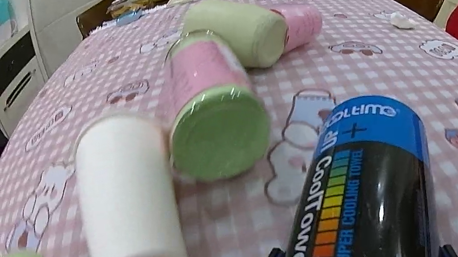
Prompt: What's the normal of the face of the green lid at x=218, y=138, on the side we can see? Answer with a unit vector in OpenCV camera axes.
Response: x=0.23, y=0.51, z=-0.83

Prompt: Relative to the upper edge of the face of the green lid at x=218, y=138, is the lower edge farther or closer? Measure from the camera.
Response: Farther.

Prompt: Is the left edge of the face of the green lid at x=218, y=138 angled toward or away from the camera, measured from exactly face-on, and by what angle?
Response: Toward the camera by 14°.

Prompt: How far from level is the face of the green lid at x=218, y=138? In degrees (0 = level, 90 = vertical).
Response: 86°.

